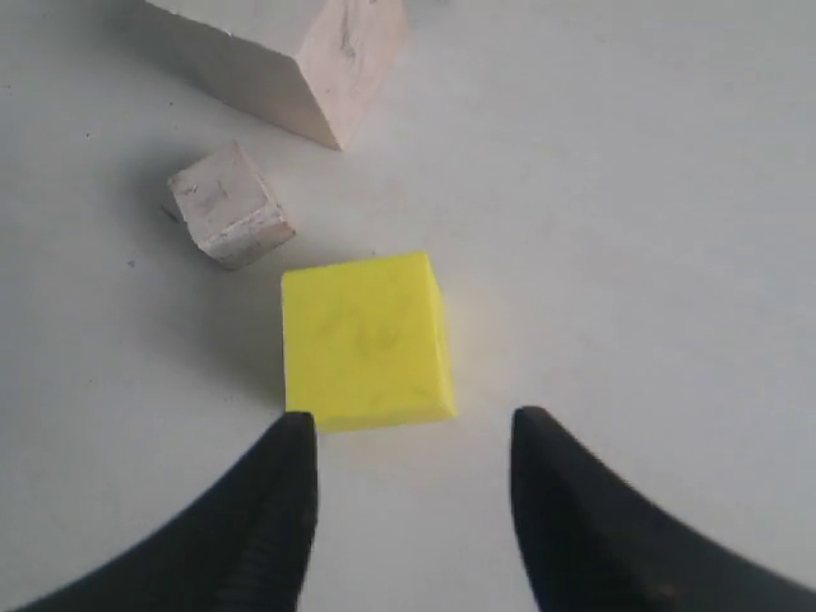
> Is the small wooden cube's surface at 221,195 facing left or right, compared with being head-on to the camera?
Left.
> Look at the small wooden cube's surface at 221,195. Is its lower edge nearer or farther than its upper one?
Nearer.
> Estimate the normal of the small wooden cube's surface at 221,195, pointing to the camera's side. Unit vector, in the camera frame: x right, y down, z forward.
(-0.17, -0.23, -0.96)
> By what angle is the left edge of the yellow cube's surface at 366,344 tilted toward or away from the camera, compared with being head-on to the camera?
11° away.
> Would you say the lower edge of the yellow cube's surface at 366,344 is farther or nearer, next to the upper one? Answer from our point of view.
Nearer.
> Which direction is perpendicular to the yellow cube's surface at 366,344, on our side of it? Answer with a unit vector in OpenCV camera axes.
(-0.13, -0.25, -0.96)
